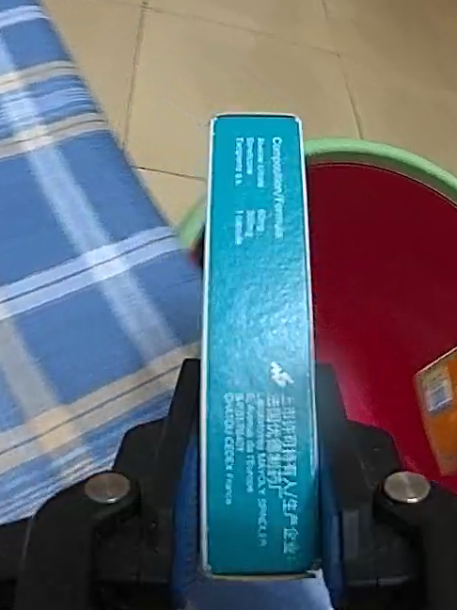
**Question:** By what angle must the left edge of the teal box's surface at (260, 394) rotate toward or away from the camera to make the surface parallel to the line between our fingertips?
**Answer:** 0 degrees

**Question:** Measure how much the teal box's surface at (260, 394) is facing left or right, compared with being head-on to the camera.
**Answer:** 0 degrees

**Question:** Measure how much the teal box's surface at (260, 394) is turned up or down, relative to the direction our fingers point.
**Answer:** 39 degrees up

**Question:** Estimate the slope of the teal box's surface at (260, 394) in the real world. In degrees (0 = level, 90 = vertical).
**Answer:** 24 degrees

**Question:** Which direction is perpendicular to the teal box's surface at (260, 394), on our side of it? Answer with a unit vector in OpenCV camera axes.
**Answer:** [-0.05, -0.29, -0.96]

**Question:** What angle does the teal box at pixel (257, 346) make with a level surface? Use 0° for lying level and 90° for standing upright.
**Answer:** 12 degrees

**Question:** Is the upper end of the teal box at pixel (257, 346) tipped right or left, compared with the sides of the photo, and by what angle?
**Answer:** 1 degree right

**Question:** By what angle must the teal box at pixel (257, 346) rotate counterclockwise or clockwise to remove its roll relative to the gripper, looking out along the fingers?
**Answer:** turn it 1 degree counterclockwise

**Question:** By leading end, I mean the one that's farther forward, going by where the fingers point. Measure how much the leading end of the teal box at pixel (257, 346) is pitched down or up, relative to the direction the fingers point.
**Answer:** 50 degrees up

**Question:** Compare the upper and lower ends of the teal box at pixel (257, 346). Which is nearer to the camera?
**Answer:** the lower end

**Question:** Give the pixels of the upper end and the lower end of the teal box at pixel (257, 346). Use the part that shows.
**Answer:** (261, 114) and (253, 577)

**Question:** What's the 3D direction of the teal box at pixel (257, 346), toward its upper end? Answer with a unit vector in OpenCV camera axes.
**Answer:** [0.04, -0.95, 0.30]

